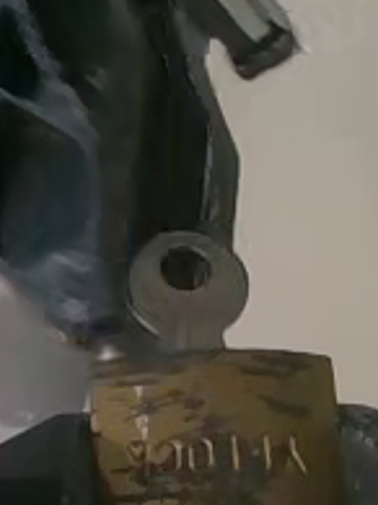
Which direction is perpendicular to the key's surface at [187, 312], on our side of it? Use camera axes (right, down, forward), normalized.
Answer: (0.19, -0.21, -0.96)
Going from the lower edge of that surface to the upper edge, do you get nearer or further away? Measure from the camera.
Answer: further away
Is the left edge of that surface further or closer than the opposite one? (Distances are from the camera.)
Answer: closer
